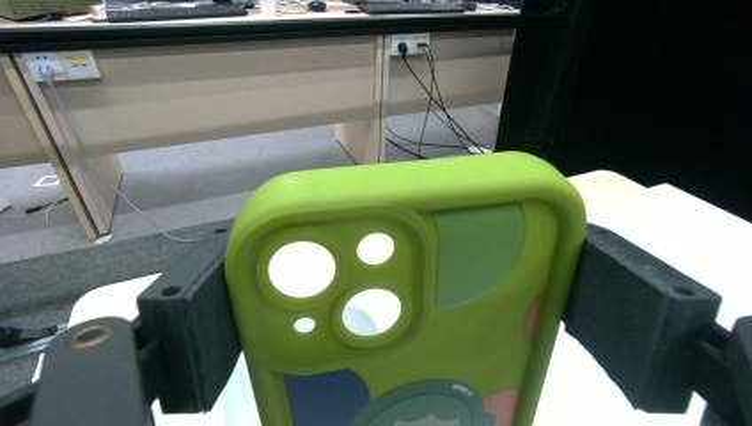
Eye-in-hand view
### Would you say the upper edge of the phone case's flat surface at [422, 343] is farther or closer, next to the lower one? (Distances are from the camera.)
Closer

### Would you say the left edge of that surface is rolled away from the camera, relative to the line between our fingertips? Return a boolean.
False

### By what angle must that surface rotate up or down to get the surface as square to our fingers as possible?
Turn it 5 degrees up

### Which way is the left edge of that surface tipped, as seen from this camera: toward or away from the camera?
Toward

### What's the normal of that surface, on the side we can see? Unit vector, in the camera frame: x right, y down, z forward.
(0.15, 0.37, -0.92)

